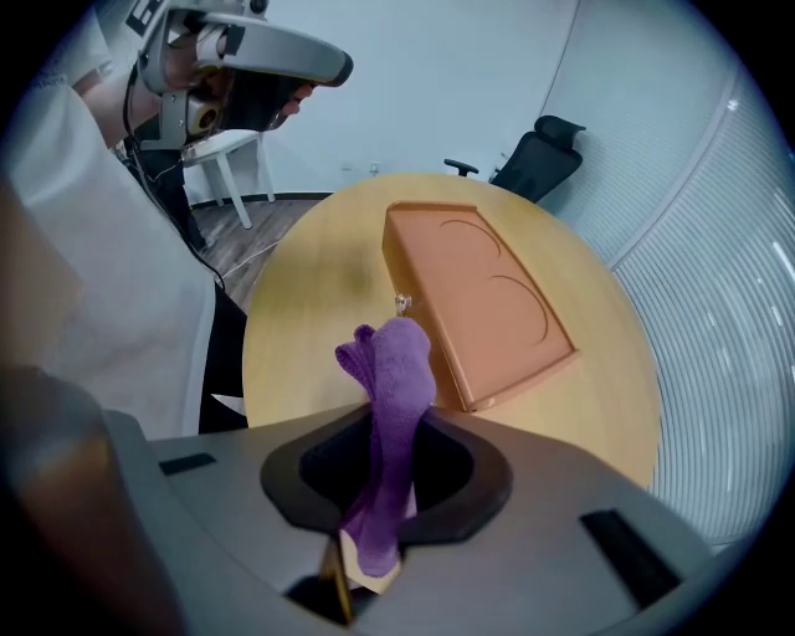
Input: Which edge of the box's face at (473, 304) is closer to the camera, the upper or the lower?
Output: lower
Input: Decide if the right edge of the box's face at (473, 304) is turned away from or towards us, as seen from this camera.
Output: away
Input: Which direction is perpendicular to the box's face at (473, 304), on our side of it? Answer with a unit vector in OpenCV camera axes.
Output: x=0.11, y=-0.47, z=-0.87
